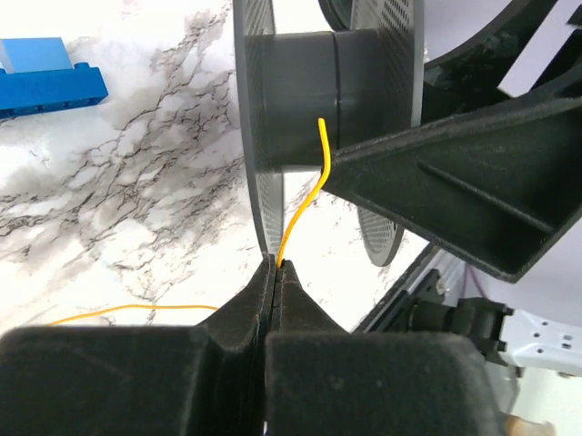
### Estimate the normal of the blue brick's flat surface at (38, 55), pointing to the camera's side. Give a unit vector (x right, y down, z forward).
x=0.66, y=0.01, z=-0.75

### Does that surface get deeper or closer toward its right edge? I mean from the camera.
Deeper

